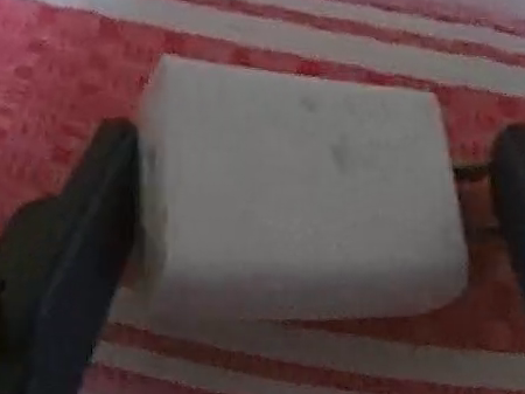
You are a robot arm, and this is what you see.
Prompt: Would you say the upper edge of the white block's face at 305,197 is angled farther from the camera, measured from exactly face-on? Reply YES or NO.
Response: YES

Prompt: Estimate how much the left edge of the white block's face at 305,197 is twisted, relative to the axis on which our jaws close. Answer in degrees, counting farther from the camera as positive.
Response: -15

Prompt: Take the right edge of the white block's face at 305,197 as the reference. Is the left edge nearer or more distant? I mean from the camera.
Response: Nearer.

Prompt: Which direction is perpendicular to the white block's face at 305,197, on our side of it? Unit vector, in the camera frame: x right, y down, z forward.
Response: x=0.21, y=-0.31, z=-0.93

